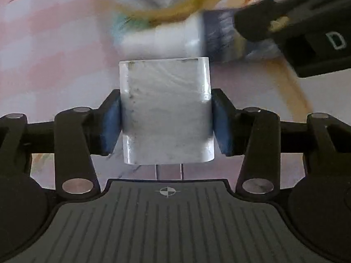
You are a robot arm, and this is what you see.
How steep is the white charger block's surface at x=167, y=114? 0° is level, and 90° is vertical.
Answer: 31 degrees.
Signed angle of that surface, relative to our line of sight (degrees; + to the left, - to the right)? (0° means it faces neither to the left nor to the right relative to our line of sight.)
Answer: 3
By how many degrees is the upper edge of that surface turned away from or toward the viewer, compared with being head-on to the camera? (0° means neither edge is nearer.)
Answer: 7 degrees toward the viewer.
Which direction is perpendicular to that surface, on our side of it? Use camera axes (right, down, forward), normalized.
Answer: [-0.03, 0.17, -0.98]
